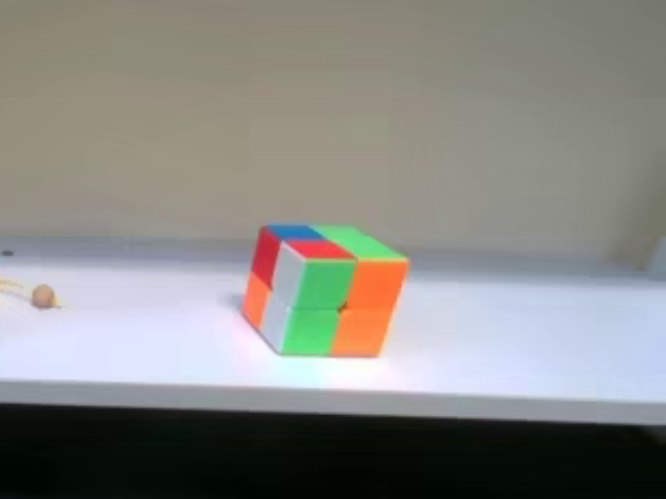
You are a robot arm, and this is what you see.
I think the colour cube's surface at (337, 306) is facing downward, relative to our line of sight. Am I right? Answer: Yes.
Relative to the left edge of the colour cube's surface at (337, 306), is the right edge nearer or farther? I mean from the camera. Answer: Farther.
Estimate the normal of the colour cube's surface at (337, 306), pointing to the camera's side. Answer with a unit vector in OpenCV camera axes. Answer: (0.36, 0.38, -0.85)
